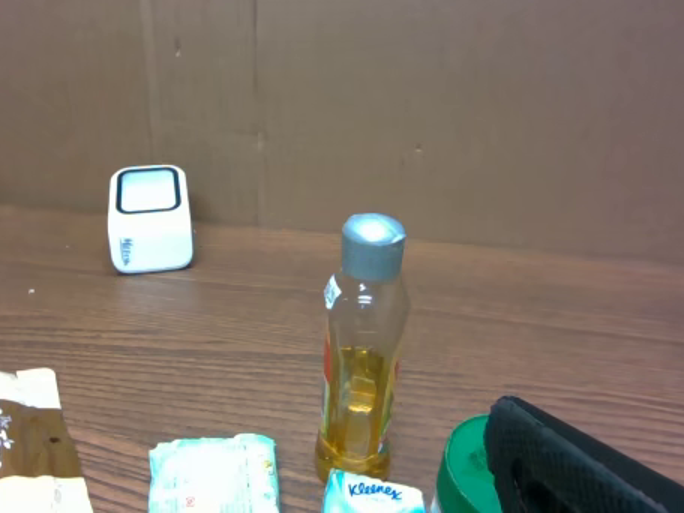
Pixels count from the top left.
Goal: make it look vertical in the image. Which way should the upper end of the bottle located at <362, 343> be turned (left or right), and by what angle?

turn it left by 5°

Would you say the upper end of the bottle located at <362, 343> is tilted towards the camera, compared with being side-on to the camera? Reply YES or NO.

YES

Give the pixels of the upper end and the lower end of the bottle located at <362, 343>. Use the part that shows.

<373, 213> and <349, 486>

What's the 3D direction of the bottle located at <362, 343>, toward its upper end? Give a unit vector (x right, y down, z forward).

x=0.06, y=-0.94, z=-0.34

